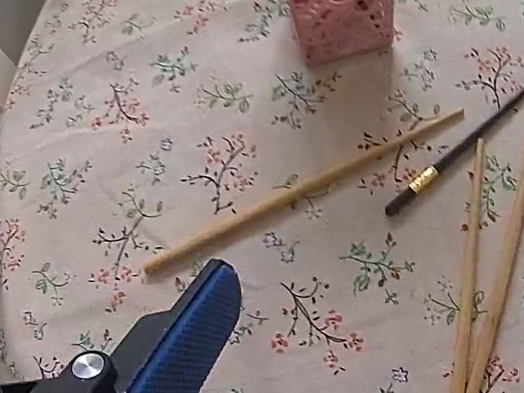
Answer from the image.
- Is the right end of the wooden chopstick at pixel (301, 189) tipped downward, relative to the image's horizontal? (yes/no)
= No
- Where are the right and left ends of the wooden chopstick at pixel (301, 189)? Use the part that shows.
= (462, 109) and (143, 268)
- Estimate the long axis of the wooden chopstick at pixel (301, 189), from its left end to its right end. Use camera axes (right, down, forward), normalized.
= x=0.89, y=-0.44, z=-0.07
